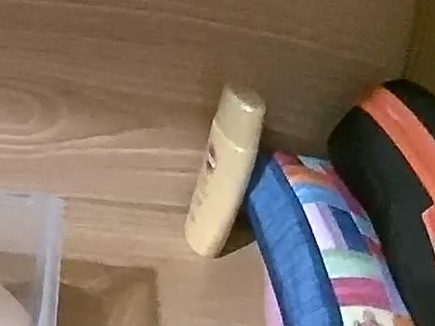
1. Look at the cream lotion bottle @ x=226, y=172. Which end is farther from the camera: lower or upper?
lower
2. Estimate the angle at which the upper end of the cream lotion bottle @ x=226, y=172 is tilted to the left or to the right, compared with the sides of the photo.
18° right
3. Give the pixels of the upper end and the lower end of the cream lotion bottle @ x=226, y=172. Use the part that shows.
x=249, y=89 and x=197, y=252
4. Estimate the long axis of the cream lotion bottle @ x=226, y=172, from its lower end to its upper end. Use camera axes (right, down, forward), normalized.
(0.29, -0.83, -0.47)
